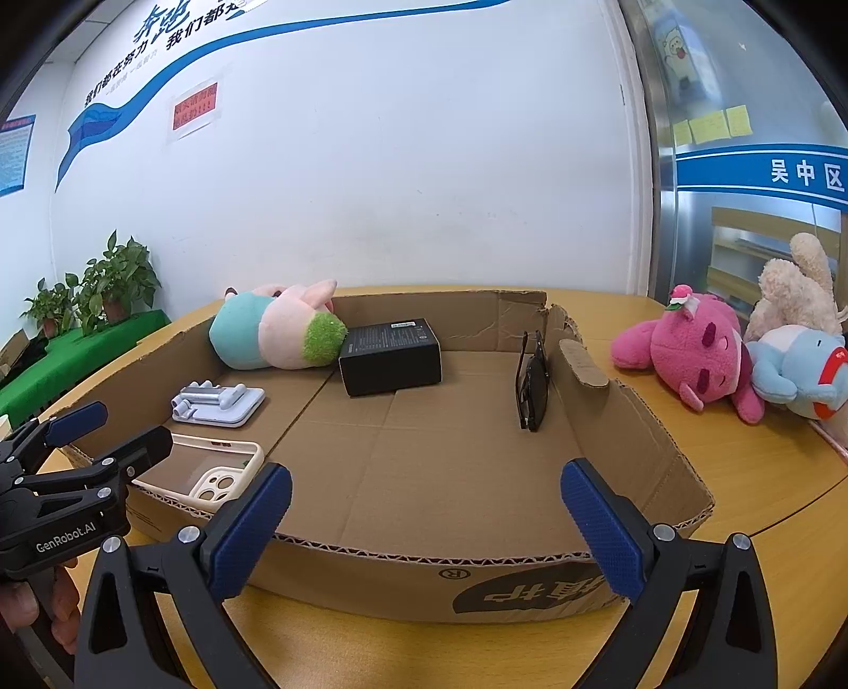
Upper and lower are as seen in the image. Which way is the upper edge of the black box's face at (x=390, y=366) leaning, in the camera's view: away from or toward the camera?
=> Toward the camera
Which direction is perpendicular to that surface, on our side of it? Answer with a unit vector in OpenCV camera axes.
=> [0.16, 0.32, -0.93]
